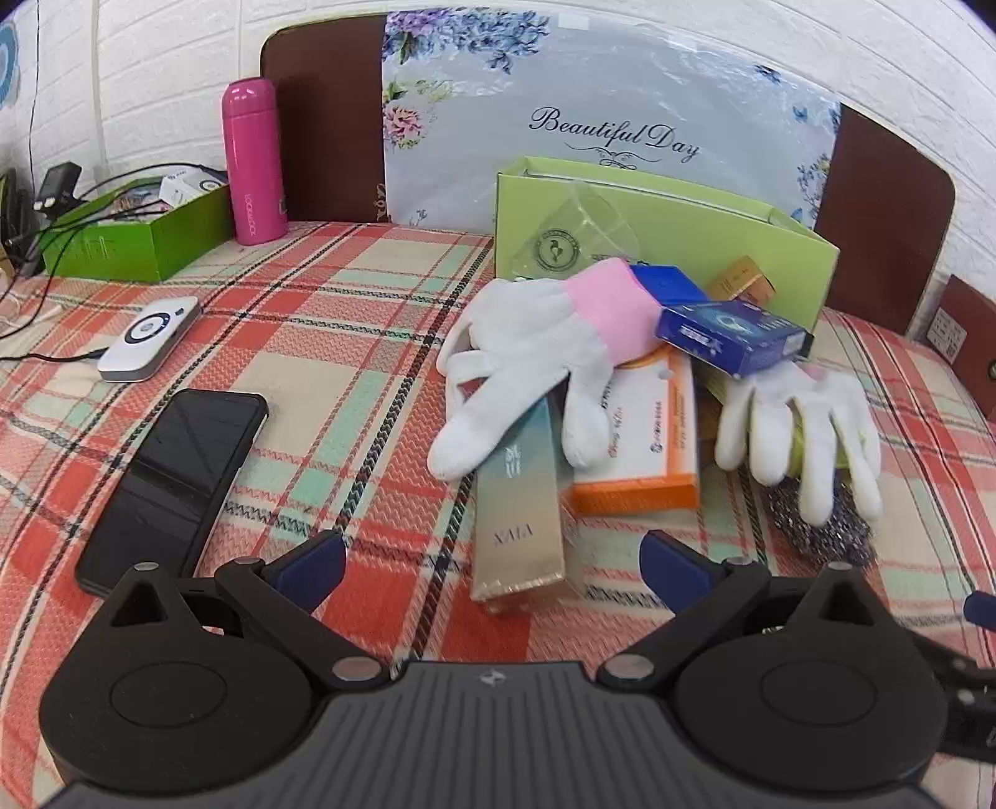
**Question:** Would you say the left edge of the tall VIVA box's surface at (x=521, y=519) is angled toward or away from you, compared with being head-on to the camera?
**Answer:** Away

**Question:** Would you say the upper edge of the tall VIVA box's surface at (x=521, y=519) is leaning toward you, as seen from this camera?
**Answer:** No

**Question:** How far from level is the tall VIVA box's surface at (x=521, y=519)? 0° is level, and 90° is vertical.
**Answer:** 24 degrees

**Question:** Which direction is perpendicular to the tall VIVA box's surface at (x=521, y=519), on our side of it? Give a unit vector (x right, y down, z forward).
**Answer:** x=-0.33, y=-0.70, z=-0.64

